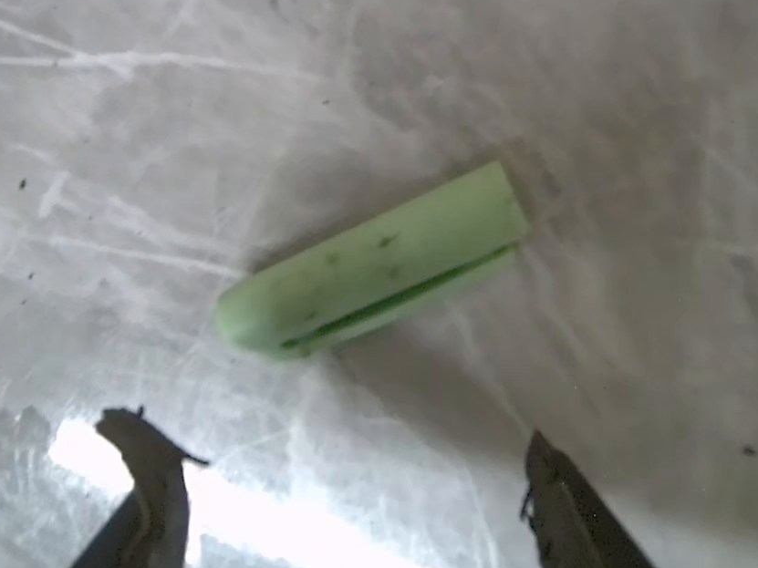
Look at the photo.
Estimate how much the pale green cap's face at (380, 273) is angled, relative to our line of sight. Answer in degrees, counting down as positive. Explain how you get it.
Normal (right, down, forward): (-0.19, 0.17, -0.97)
Result: 9

